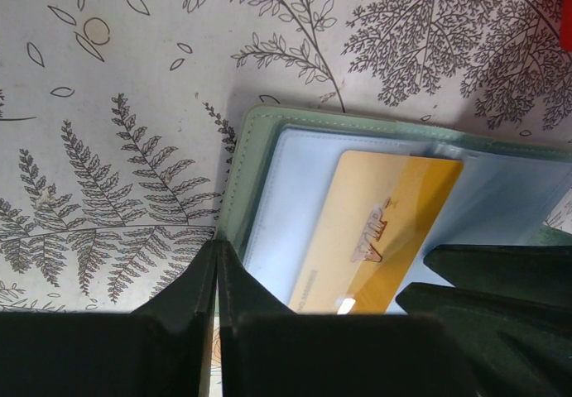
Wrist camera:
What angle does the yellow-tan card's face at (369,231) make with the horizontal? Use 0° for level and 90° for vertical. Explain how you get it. Normal (right, down, forward): [0.30, 0.49, -0.82]
Up: [0.31, 0.51, -0.80]
Result: 2°.
